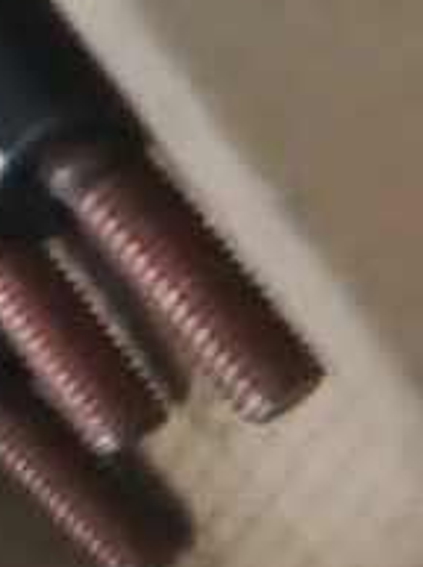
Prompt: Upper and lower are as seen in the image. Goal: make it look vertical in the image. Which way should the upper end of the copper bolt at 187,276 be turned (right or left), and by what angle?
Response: Turn it right by 38 degrees.

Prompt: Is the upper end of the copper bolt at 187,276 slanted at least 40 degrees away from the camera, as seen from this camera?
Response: No.

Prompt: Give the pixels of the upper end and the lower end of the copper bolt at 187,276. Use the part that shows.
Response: 76,135 and 291,408

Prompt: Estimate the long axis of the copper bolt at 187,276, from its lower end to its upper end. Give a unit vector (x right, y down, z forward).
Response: [-0.56, -0.79, 0.26]

